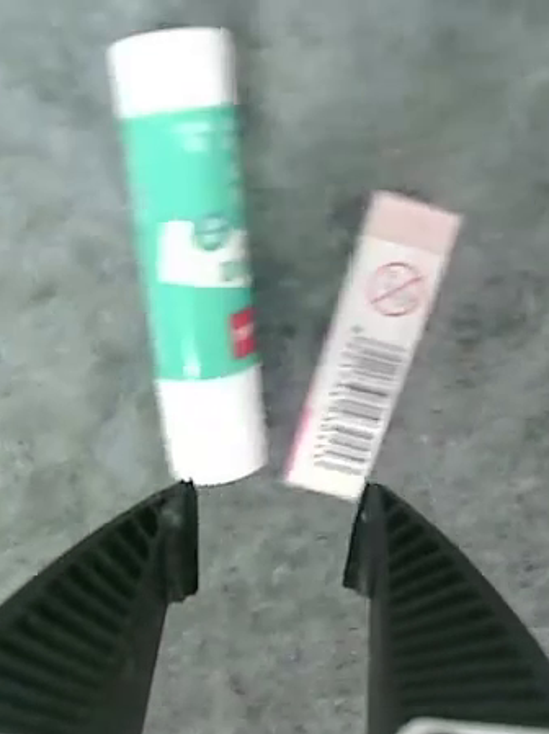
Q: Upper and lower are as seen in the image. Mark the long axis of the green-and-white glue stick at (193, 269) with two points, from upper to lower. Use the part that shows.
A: (163, 29) and (219, 484)
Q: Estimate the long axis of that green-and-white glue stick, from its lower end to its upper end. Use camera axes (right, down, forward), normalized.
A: [-0.09, -0.96, -0.27]
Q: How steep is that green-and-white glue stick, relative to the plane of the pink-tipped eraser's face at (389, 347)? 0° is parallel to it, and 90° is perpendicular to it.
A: 6 degrees
